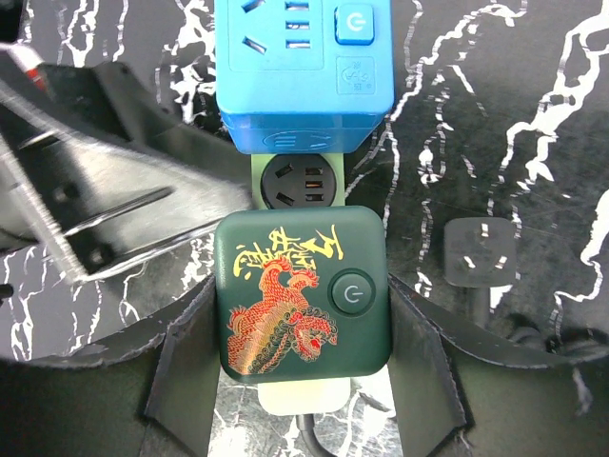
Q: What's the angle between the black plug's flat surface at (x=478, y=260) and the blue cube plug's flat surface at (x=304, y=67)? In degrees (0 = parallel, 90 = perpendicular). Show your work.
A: Normal (right, down, forward): x=-0.33, y=0.08, z=-0.94
Other normal: x=-0.01, y=0.04, z=-1.00
Result: 19 degrees
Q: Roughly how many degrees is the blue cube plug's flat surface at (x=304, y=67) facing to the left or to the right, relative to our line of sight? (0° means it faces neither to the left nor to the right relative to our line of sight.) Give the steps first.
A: Normal (right, down, forward): x=-0.01, y=0.04, z=-1.00
Result: 0 degrees
